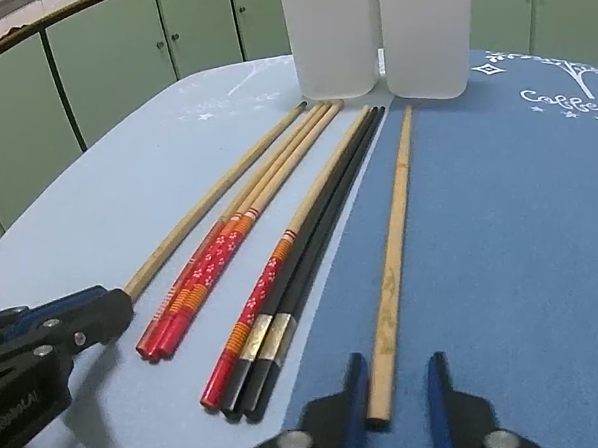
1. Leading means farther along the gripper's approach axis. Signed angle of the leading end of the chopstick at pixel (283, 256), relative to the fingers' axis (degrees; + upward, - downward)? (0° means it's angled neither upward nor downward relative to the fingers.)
30
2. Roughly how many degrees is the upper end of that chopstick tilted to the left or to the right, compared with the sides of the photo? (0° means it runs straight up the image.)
right by 28 degrees
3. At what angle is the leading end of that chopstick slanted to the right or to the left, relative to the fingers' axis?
right by 11 degrees
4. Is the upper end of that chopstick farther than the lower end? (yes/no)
yes
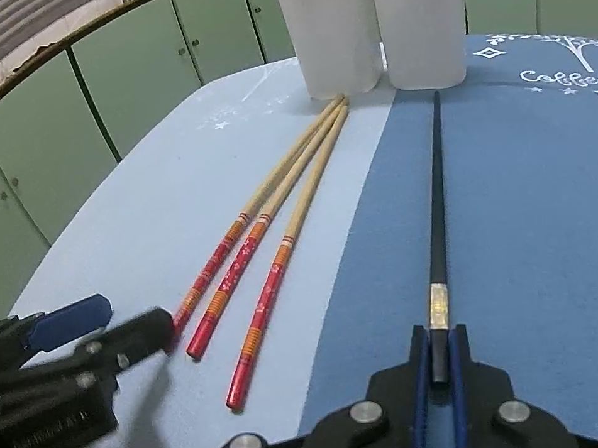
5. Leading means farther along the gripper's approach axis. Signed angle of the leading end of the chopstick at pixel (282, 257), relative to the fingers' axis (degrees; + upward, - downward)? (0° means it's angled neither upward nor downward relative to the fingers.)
30
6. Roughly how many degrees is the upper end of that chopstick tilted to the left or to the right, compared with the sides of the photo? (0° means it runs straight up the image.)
right by 21 degrees
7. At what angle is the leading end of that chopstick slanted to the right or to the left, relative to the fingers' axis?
right by 1 degree
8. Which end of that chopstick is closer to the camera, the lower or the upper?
lower
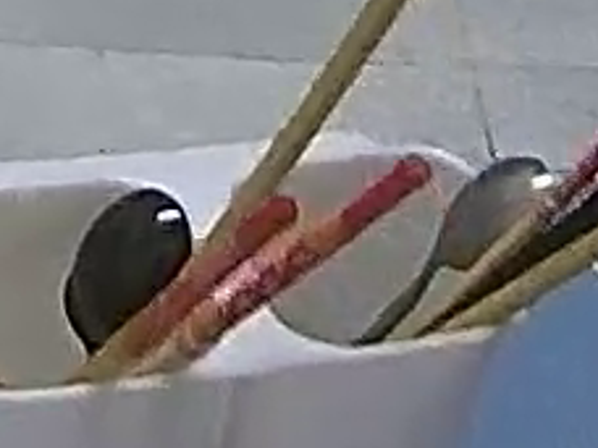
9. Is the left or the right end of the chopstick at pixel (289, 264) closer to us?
right
